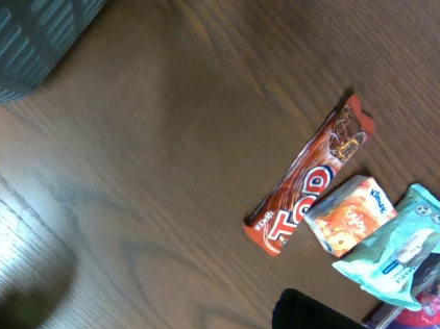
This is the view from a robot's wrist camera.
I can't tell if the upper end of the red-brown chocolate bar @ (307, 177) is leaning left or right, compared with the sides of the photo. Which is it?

right

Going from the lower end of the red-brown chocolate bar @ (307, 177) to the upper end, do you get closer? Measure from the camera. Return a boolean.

false

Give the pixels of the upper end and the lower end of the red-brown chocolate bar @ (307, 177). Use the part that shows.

(367, 100) and (255, 244)

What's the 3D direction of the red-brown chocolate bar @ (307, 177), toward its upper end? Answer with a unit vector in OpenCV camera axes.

x=0.57, y=-0.80, z=0.18

